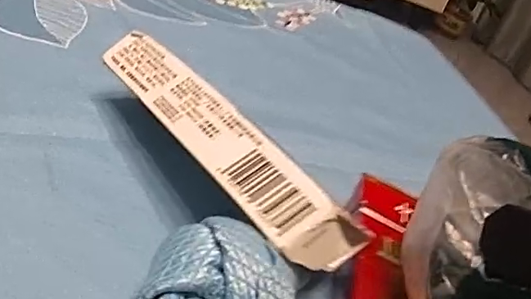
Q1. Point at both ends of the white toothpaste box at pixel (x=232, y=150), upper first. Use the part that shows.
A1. (x=116, y=40) and (x=343, y=267)

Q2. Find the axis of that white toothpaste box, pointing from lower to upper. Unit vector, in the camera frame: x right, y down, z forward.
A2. (-0.60, -0.57, 0.56)

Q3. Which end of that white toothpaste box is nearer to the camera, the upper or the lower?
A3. Lower

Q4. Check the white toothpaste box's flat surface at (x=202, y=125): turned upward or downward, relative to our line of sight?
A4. Up

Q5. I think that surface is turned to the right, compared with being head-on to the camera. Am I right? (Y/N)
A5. N

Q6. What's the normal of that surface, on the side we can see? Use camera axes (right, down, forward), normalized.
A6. (-0.13, -0.64, -0.76)

